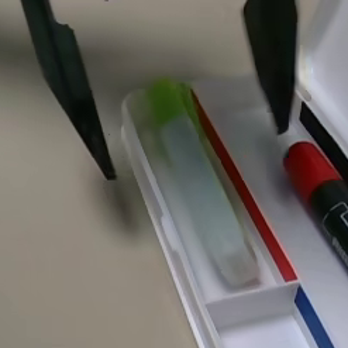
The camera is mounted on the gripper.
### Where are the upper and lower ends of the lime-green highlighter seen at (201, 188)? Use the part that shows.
(156, 81) and (242, 286)

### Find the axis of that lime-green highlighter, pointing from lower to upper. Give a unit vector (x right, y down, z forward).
x=-0.27, y=-0.67, z=0.69

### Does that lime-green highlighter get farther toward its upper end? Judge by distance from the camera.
yes

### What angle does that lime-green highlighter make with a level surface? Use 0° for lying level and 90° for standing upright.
6°

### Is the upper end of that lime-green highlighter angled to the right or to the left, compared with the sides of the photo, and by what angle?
left by 23°

